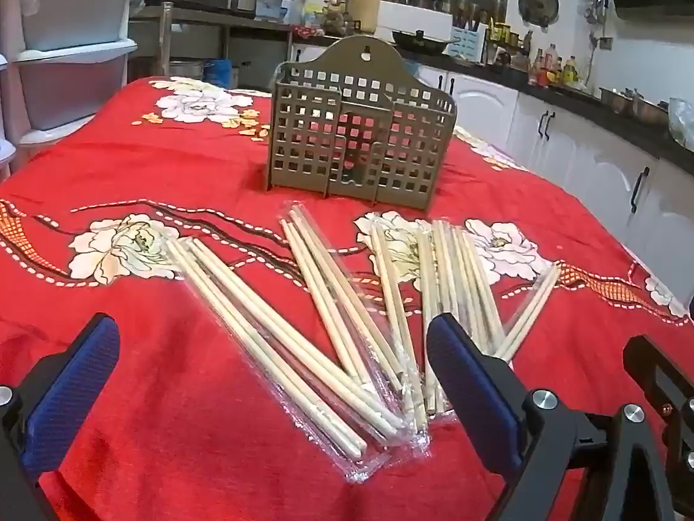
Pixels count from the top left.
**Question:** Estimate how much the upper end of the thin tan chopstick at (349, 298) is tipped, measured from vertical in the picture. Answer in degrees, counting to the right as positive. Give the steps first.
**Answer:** Ends: upper (292, 209); lower (404, 388)
Result: -32

